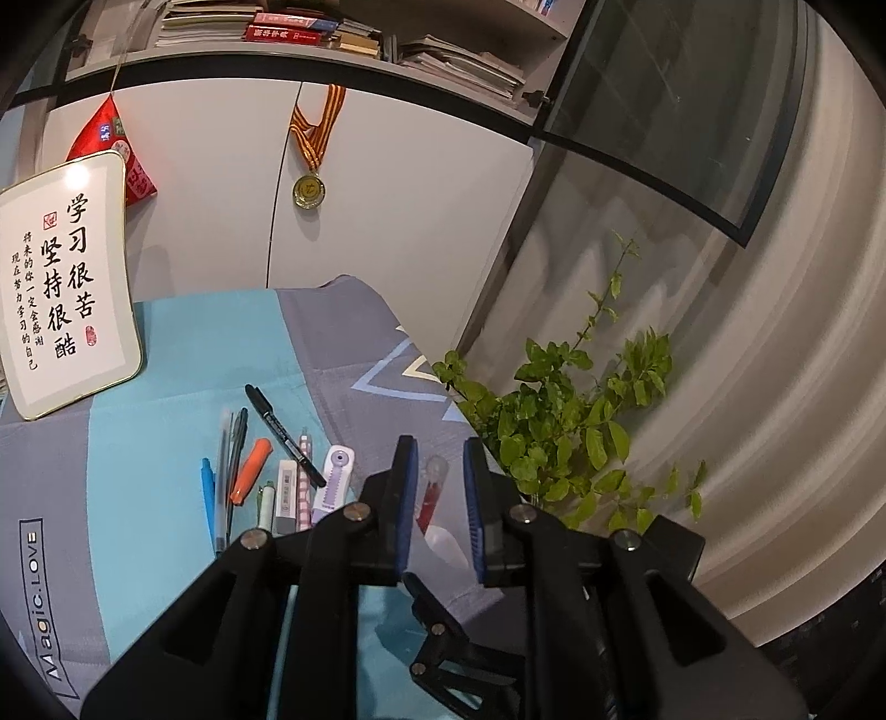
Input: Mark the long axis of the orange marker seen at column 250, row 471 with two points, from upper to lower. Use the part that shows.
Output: column 267, row 439 and column 233, row 504
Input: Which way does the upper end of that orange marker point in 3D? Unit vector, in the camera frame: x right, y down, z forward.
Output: (0.10, -0.60, 0.80)
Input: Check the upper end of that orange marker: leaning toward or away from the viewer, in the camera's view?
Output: Away.
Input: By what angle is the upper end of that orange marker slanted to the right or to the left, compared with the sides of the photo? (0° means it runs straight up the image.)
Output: 27 degrees right.
